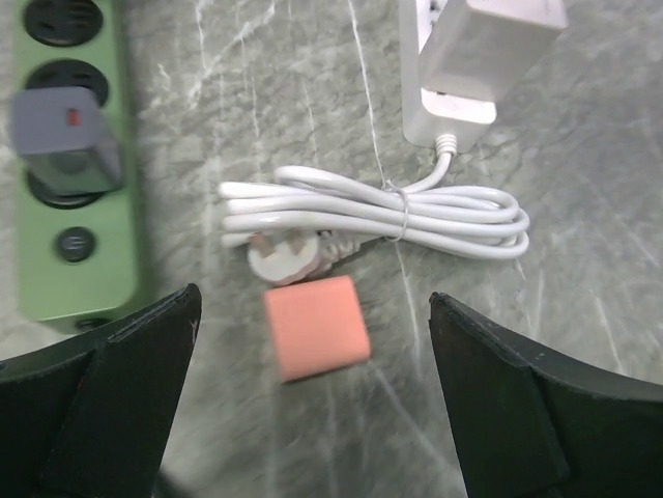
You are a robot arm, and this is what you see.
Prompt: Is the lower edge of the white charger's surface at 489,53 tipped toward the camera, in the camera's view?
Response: No.

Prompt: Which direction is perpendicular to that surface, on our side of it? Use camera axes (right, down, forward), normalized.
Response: x=-0.02, y=0.93, z=-0.36

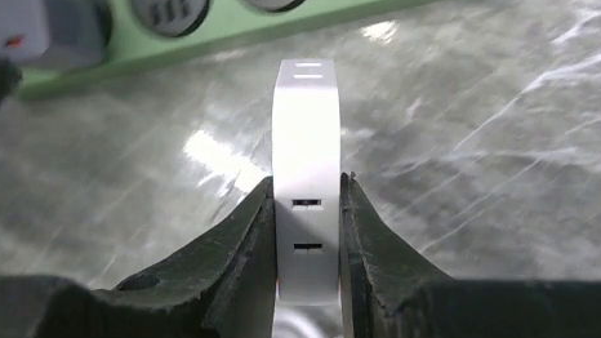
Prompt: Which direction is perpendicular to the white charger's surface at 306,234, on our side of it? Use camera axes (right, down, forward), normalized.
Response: x=-0.03, y=0.37, z=-0.93

